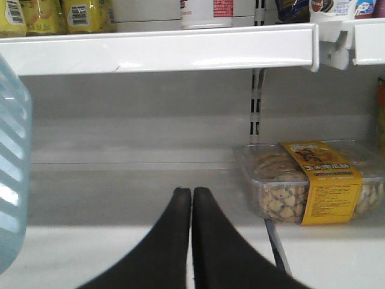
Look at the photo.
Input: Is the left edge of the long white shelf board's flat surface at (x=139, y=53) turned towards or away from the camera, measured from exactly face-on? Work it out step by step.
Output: Normal (right, down, forward): (-0.08, 0.15, -0.99)
Result: Away from the camera
